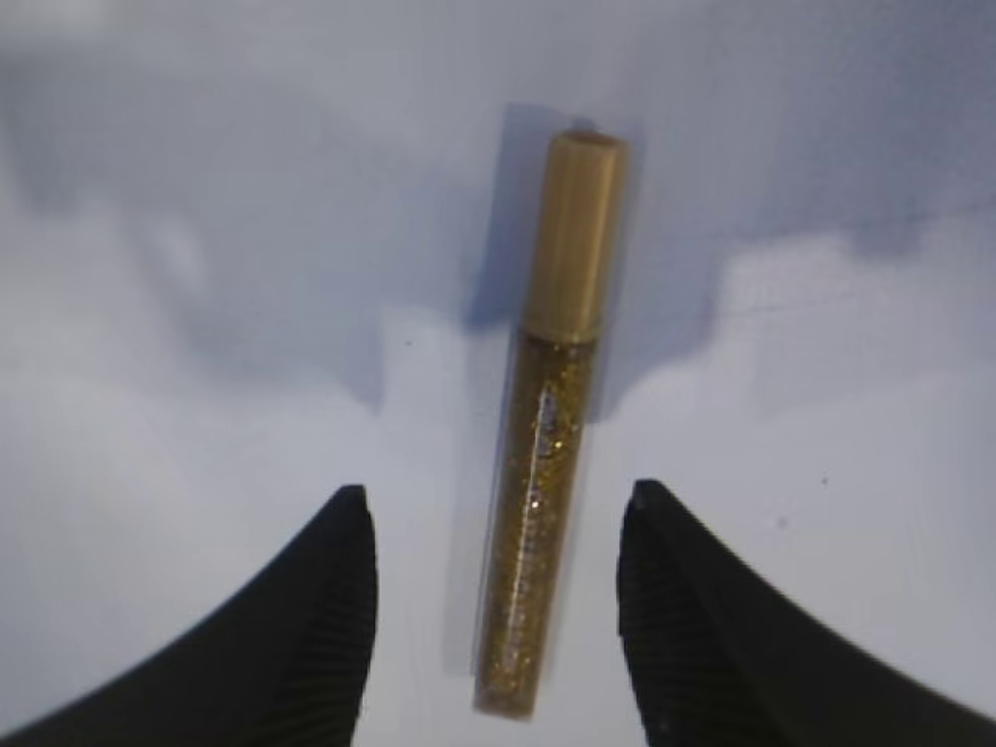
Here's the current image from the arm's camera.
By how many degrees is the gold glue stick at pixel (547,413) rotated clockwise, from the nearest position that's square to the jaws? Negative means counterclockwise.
5

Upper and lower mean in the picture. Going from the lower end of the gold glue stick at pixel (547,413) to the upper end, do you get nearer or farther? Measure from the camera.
Nearer

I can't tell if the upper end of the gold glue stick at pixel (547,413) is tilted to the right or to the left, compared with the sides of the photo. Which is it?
Right

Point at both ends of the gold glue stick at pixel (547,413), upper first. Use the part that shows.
(589,131) and (502,715)

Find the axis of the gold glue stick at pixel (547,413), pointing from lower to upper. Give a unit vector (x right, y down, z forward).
[0.10, -0.87, -0.47]

